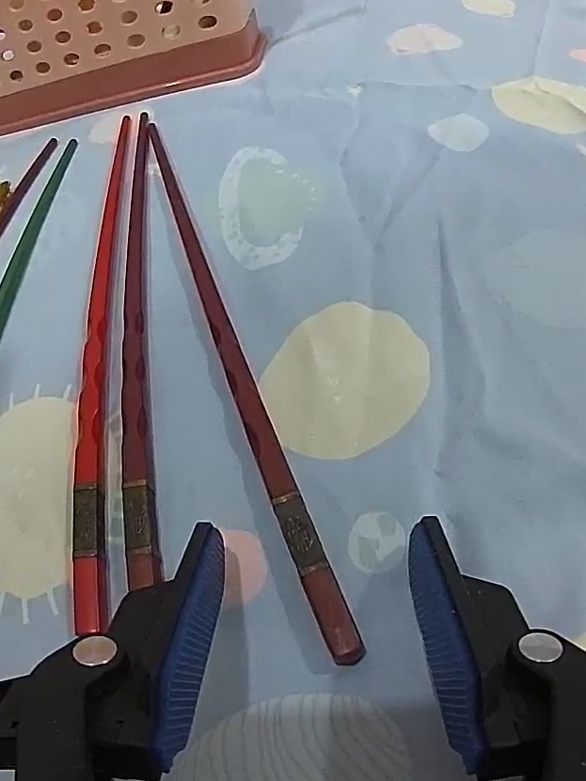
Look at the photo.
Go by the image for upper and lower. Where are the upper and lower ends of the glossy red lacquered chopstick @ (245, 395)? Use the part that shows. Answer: (150, 123) and (352, 664)
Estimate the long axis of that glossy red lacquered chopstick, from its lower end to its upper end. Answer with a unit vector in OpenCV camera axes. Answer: x=-0.33, y=-0.75, z=0.57
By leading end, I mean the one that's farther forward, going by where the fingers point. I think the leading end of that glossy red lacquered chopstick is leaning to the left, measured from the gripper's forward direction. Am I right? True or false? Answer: True.
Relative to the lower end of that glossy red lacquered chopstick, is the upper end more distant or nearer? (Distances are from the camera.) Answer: More distant.
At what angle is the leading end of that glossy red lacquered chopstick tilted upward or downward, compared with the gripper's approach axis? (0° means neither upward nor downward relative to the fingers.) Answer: 39 deg up.
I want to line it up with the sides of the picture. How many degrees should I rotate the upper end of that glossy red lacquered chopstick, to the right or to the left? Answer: Turn it 20 deg right.
